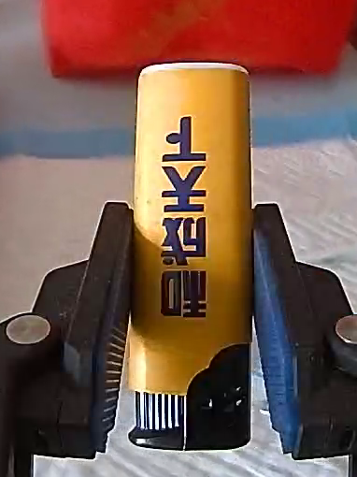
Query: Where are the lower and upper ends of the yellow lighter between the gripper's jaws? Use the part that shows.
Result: x=191, y=449 and x=194, y=63
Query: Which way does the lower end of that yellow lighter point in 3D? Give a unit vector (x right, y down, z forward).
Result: x=-0.01, y=1.00, z=-0.02
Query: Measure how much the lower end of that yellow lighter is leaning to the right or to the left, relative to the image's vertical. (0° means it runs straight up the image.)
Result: 0 deg.
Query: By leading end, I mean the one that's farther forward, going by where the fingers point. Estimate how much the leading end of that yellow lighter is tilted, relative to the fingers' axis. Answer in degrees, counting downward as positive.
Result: -59
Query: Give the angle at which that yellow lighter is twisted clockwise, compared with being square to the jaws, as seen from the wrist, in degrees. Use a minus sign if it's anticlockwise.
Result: 0
